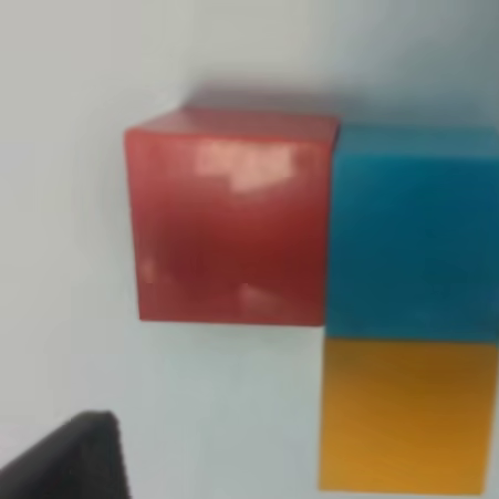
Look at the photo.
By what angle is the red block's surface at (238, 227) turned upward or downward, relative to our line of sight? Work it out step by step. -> Normal (right, down, forward): x=-0.13, y=0.32, z=-0.94
Result: Down by 17 deg.
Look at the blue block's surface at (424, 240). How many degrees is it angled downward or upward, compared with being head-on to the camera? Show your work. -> Normal (right, down, forward): x=-0.16, y=0.31, z=-0.94
Result: Down by 18 deg.
